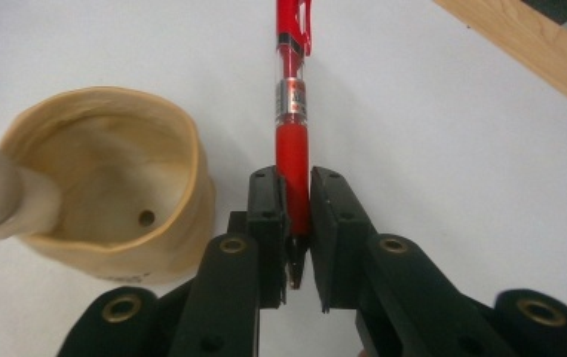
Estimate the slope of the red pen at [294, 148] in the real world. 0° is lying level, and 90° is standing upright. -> 14°
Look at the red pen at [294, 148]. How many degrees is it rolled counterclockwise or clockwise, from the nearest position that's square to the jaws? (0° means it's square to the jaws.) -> 2° CCW
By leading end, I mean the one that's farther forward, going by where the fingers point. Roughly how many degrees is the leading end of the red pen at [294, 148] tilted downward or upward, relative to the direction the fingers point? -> 61° up
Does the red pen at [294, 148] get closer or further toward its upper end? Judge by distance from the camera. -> further
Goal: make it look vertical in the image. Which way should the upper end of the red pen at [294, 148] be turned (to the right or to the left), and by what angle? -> turn it 3° right
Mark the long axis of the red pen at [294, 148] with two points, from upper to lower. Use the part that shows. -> [286, 0] and [301, 287]
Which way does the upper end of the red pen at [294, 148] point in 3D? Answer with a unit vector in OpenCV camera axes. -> x=-0.04, y=-0.98, z=0.19
